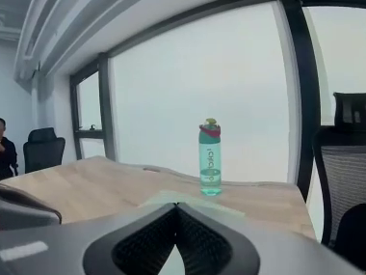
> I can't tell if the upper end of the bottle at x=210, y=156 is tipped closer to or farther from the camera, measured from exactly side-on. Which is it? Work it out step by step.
Ends: upper x=209, y=119; lower x=211, y=195
Axis, lower to upper (right, down, forward): (-0.06, -0.99, -0.13)
Result: closer to the camera
